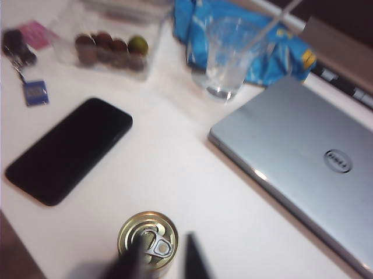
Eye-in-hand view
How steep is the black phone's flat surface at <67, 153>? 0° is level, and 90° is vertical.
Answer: 1°
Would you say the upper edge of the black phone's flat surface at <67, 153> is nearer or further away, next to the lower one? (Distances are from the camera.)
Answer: Further away
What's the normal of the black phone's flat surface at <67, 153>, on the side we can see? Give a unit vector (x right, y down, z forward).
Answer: (0.13, -0.58, -0.80)
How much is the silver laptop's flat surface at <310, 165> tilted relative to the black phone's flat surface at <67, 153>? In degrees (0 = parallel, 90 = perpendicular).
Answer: 1°
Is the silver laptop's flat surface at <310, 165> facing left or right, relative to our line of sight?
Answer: Right
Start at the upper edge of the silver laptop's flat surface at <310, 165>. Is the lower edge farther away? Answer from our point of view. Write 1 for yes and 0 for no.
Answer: 0
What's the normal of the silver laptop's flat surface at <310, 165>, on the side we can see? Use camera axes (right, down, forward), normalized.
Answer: (0.14, -0.59, -0.79)
